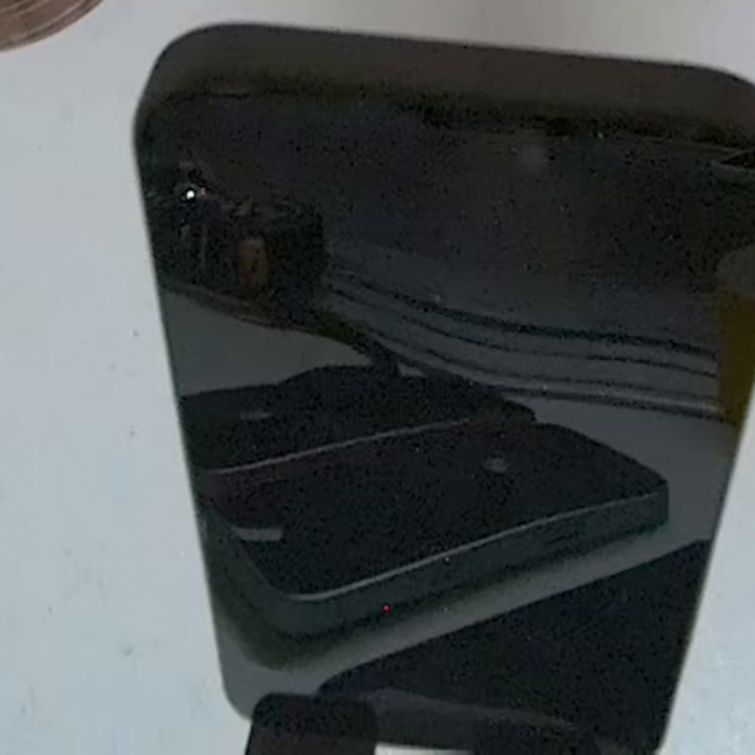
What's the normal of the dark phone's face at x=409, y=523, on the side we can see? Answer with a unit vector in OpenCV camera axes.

x=-0.11, y=0.86, z=-0.51

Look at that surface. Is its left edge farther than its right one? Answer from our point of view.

Yes

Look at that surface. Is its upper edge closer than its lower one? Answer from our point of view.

Yes

